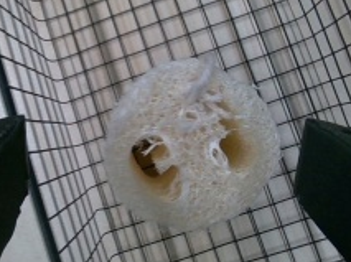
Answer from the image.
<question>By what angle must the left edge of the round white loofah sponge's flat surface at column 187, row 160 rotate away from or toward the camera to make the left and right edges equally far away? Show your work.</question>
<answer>Normal (right, down, forward): [0.10, 0.24, -0.97]
Result: turn it 8 deg away from the camera</answer>
